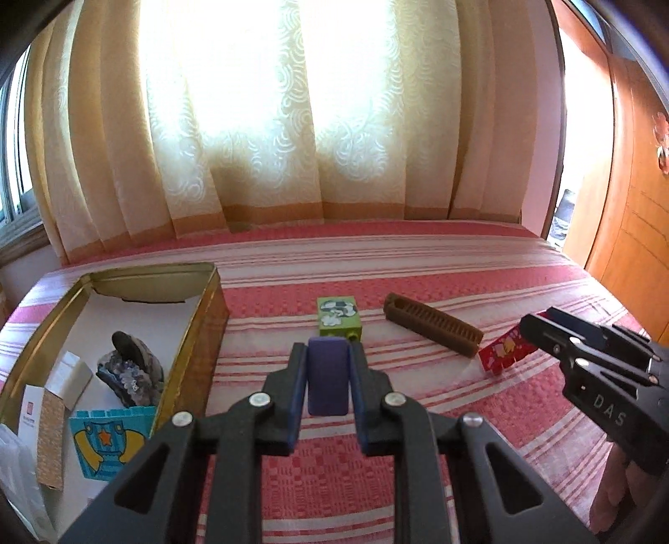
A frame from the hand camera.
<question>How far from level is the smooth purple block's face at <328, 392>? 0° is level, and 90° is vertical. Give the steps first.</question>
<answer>Normal (right, down, forward): x=0.05, y=-0.11, z=-0.99
Up: x=0.03, y=-0.85, z=-0.53
Result: 52 degrees</answer>
